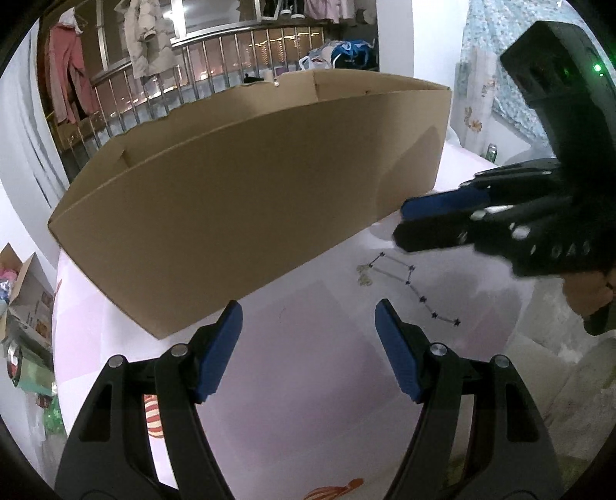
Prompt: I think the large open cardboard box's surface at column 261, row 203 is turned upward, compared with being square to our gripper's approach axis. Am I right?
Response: no

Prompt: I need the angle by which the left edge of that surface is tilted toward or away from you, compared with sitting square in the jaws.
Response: toward me by 33°

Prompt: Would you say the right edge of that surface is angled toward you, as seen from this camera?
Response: no

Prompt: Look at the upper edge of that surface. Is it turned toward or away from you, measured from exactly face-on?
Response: toward me

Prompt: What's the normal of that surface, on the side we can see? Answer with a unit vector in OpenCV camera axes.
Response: (0.54, 0.61, -0.58)

